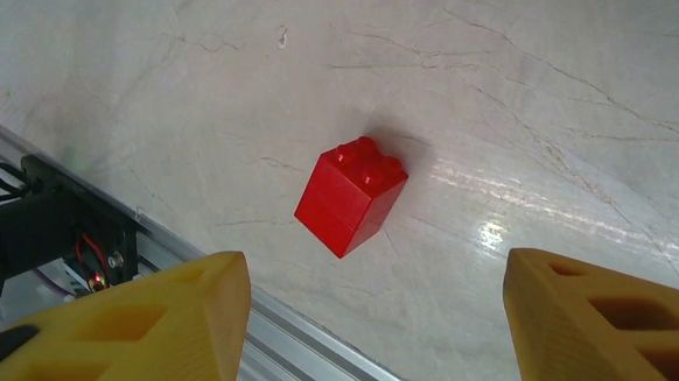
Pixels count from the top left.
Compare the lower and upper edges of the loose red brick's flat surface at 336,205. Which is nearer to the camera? The upper edge.
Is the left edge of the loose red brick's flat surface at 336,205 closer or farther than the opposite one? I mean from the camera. Farther.
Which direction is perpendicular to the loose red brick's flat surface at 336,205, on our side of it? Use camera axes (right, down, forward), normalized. [-0.60, 0.33, -0.73]
